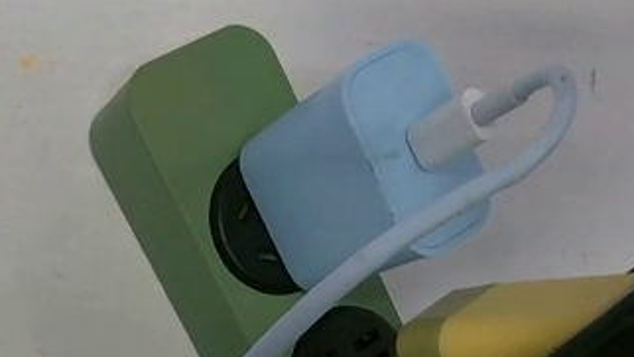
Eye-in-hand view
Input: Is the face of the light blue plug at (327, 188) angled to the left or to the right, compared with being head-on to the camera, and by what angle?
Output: left by 42°
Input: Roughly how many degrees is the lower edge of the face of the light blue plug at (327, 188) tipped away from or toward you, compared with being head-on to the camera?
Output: away by 14°
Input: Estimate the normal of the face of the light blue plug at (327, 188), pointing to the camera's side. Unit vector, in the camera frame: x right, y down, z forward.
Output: [-0.67, 0.17, -0.72]
